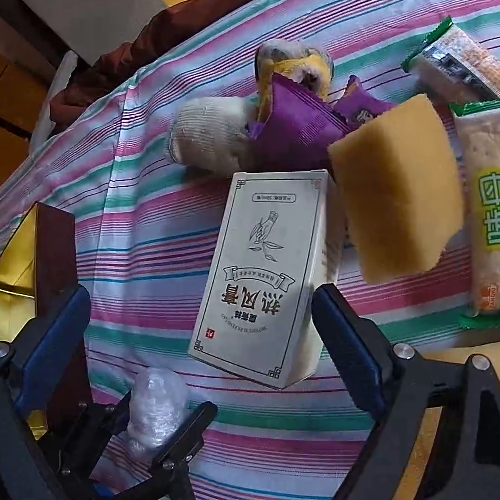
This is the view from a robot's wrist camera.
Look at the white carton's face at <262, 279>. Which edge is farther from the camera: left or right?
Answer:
left
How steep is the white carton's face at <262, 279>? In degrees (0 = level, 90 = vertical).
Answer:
1°
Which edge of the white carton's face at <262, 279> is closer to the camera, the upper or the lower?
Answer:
lower
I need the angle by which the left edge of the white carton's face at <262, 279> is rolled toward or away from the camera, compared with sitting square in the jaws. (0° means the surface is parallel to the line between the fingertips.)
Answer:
away by 37°
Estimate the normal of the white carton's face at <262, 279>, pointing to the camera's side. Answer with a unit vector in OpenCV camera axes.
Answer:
x=-0.47, y=-0.24, z=-0.85
